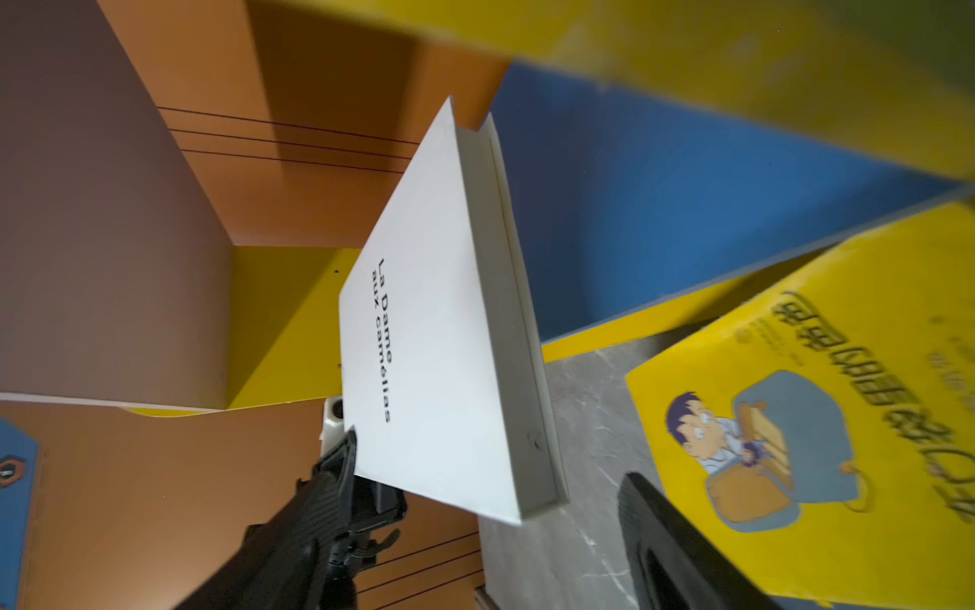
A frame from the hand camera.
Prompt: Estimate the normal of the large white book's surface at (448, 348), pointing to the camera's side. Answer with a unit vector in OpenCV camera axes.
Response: [-0.83, 0.02, -0.56]

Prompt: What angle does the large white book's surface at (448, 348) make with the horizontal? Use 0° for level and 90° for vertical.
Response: 12°.

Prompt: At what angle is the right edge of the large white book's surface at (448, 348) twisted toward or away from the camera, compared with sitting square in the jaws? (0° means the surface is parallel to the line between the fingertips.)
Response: Toward the camera by 58°.

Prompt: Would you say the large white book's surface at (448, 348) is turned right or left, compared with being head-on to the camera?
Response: Left.

